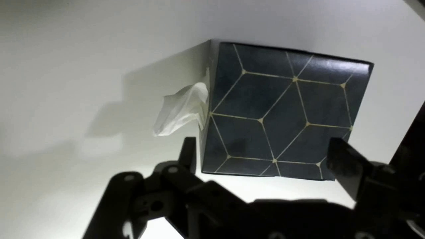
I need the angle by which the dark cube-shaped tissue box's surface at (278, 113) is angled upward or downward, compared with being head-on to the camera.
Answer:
18° downward
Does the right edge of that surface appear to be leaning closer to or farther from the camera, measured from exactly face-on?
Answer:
Farther from the camera
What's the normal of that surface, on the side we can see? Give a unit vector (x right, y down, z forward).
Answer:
x=0.09, y=0.31, z=-0.95
